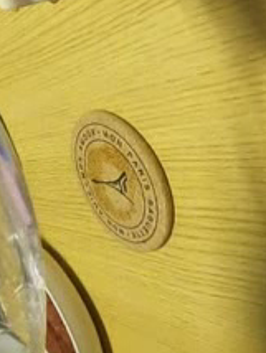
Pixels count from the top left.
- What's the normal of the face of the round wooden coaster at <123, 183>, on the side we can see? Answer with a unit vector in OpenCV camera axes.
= [-0.80, 0.34, -0.50]
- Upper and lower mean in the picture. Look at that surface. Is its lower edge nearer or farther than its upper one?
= farther
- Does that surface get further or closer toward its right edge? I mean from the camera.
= closer
